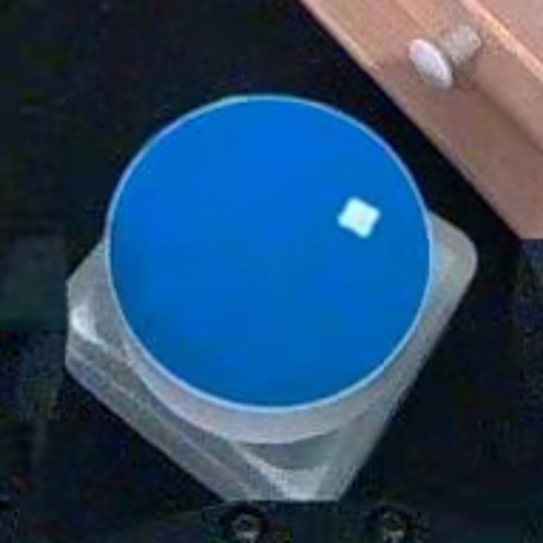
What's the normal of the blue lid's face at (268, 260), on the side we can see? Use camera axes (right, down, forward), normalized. (0.00, -0.35, -0.94)
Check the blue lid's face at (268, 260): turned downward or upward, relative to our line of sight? upward
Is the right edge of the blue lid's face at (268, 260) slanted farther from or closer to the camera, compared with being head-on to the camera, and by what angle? 0 deg
